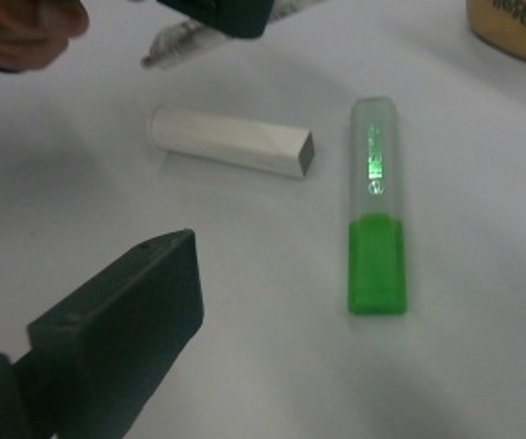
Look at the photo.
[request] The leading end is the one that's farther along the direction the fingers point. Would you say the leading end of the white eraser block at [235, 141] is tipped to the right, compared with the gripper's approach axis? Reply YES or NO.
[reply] NO
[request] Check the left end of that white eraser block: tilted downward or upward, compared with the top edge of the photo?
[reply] Up.
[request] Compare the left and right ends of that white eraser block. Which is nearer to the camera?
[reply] Right.
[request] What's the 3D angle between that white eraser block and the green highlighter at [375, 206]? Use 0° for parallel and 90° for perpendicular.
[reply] 75°.
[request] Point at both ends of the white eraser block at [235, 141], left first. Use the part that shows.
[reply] [148, 124] and [313, 156]
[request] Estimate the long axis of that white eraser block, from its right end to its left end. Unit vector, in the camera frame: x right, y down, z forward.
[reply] x=-0.89, y=-0.21, z=0.41
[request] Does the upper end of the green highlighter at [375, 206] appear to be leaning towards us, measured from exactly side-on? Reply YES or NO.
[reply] NO
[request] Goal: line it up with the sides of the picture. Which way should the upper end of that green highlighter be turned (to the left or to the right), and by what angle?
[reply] 0°.
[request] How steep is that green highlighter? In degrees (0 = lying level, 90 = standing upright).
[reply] 1°.
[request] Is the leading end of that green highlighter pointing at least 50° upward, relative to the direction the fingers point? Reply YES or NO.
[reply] NO
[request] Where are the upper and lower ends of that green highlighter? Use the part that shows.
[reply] [374, 97] and [375, 313]
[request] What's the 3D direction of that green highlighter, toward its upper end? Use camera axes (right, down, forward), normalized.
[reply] x=0.14, y=-0.85, z=0.51
